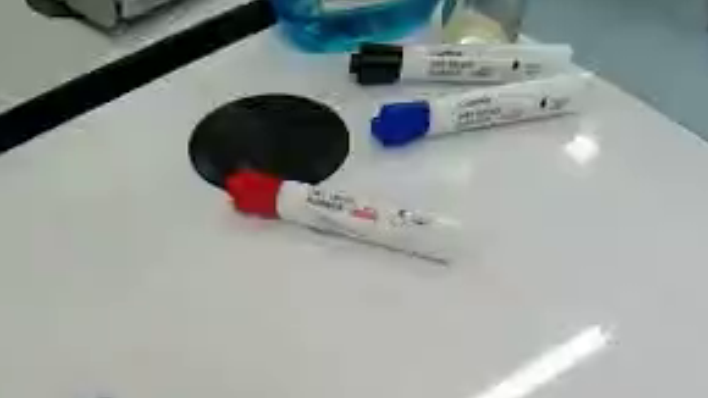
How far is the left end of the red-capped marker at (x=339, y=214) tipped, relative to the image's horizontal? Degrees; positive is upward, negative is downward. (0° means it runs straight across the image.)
14
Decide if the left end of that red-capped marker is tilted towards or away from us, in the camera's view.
away
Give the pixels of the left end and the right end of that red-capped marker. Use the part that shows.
(x=225, y=185) and (x=455, y=244)
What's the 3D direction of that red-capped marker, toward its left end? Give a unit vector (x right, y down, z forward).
(-0.94, -0.25, 0.23)
